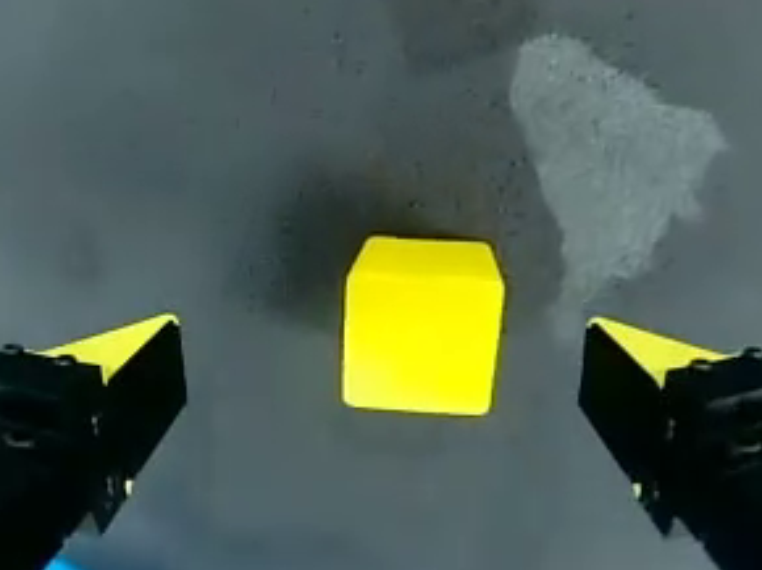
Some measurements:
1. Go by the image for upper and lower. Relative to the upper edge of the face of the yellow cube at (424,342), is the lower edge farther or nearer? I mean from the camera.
Farther
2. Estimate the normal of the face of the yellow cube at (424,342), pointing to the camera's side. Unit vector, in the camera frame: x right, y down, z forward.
[-0.08, 0.34, -0.94]
